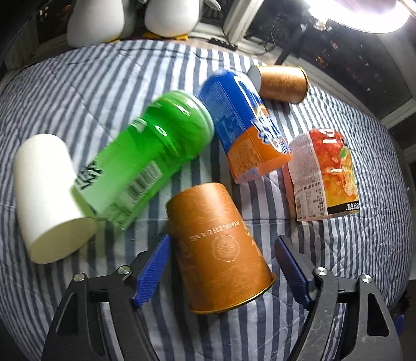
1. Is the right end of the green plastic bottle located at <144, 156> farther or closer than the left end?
farther
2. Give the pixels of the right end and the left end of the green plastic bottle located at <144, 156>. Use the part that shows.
<203, 105> and <93, 214>
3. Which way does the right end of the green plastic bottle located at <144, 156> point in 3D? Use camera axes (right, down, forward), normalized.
x=0.62, y=-0.71, z=0.32
